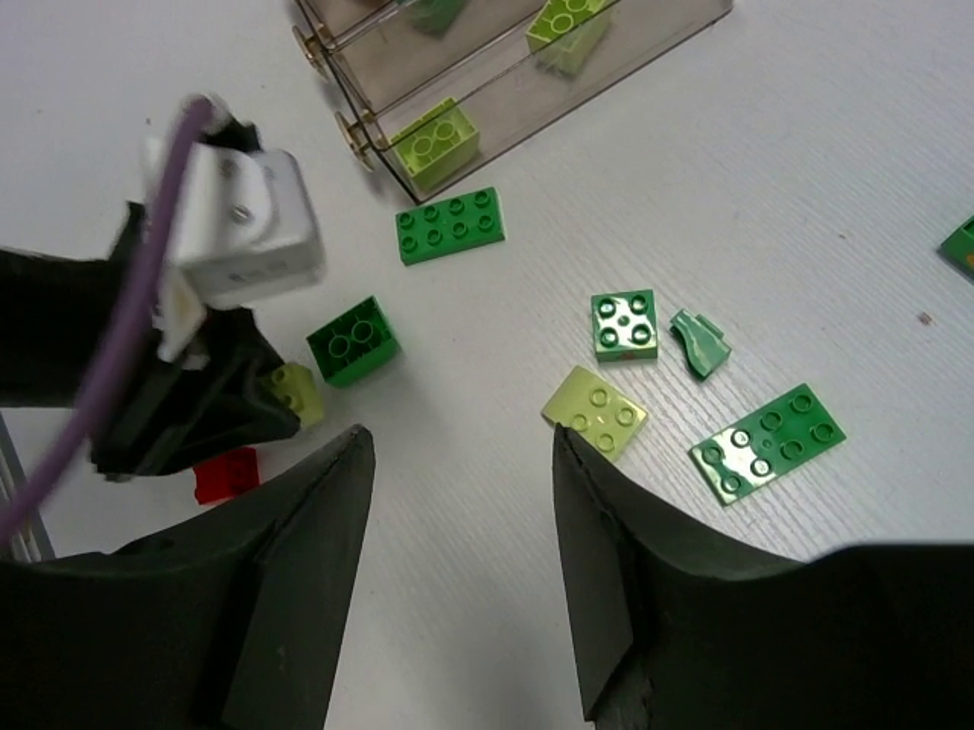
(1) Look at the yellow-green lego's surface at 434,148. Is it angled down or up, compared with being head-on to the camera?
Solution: down
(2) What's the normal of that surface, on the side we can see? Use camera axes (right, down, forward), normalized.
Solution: x=0.44, y=0.84, z=-0.30
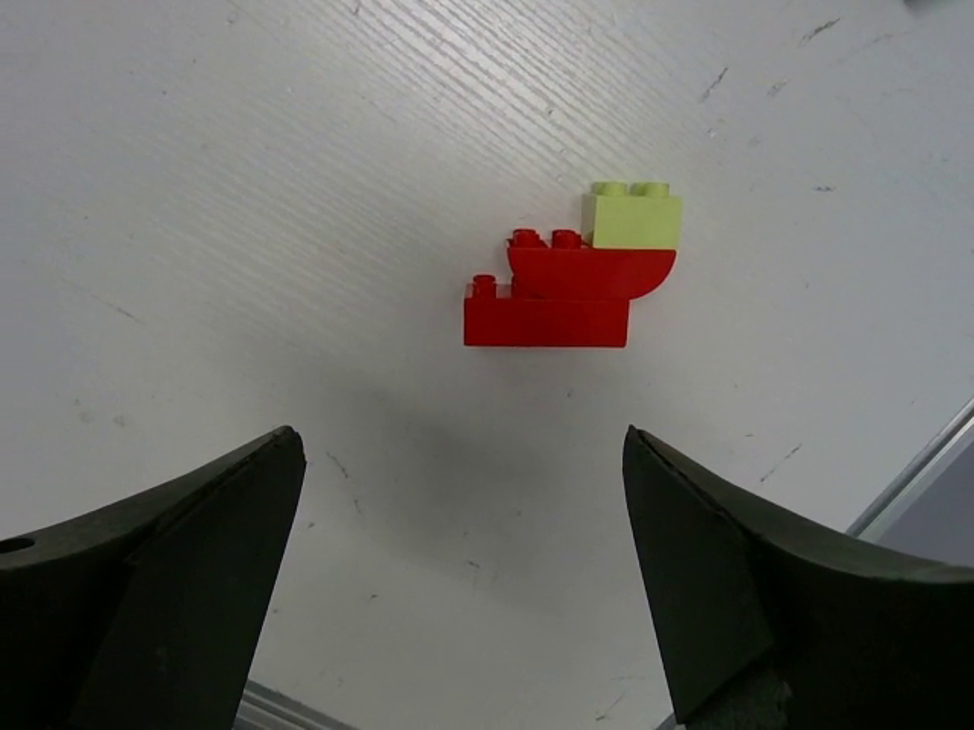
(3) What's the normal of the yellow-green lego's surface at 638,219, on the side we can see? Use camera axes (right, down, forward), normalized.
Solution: x=0.02, y=0.27, z=-0.96
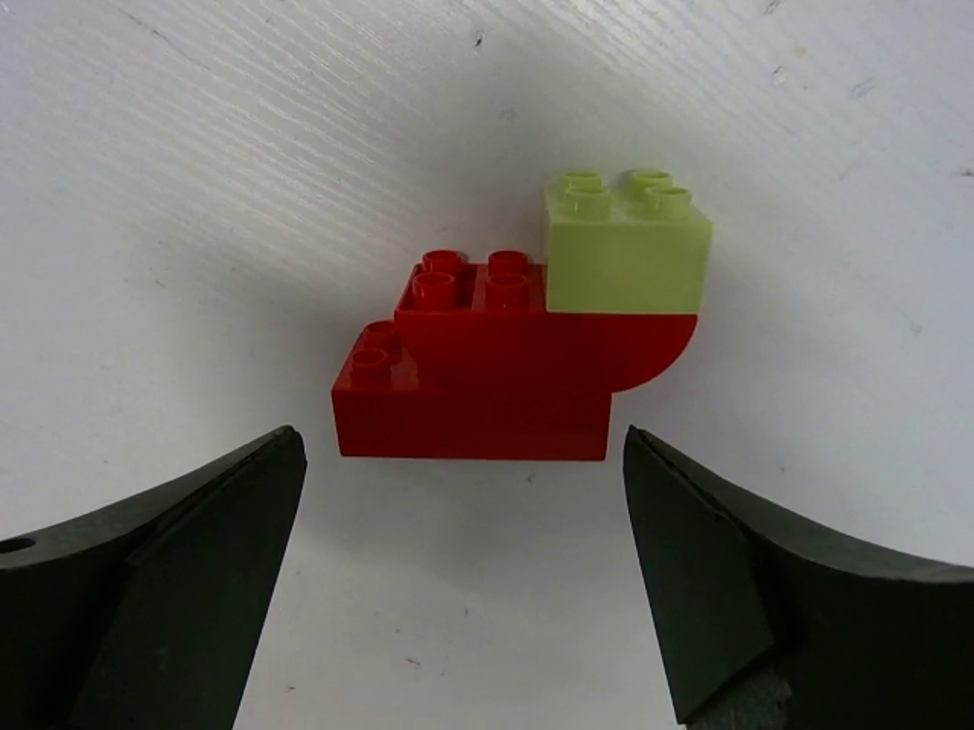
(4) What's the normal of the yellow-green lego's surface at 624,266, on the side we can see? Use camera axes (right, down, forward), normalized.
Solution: x=-0.04, y=0.42, z=-0.91
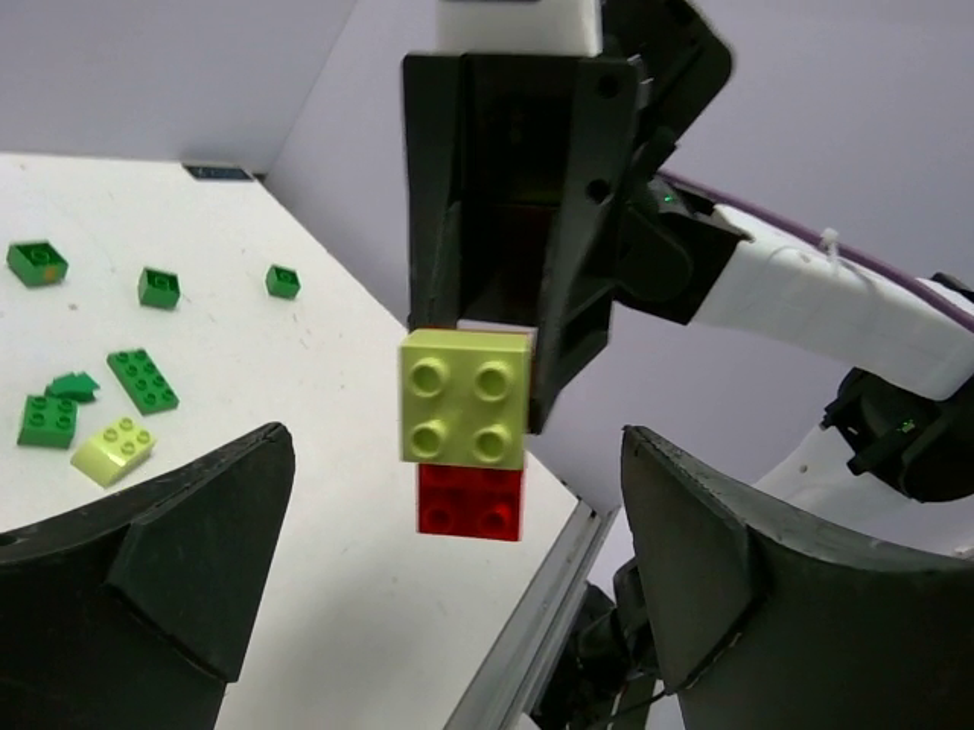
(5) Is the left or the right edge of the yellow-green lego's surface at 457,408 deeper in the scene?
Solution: left
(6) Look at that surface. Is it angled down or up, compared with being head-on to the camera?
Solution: down
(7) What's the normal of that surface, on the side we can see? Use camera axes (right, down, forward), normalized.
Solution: x=-0.13, y=0.22, z=-0.97
